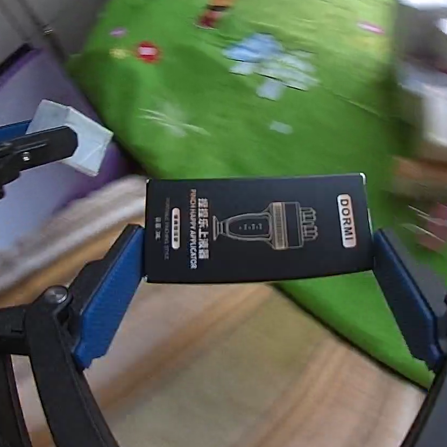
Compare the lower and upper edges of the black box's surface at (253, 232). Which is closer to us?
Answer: the lower edge
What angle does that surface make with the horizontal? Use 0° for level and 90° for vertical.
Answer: 13 degrees
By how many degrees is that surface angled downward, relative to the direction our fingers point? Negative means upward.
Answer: -41
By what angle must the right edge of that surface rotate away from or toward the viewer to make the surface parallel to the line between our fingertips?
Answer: turn it toward the viewer by 3 degrees
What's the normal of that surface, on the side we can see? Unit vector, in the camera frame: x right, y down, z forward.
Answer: [-0.04, -0.19, -0.98]
